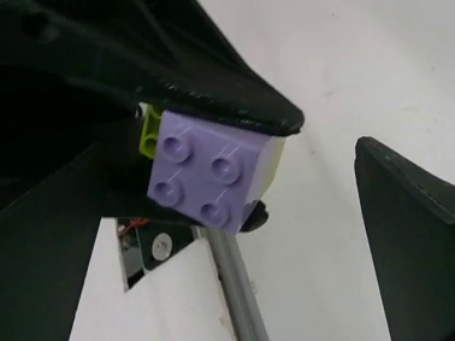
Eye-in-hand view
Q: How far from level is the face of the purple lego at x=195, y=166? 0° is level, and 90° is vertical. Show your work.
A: Normal (right, down, forward): [-0.32, 0.43, -0.84]
Up: [-0.62, -0.27, -0.74]
Result: 45 degrees
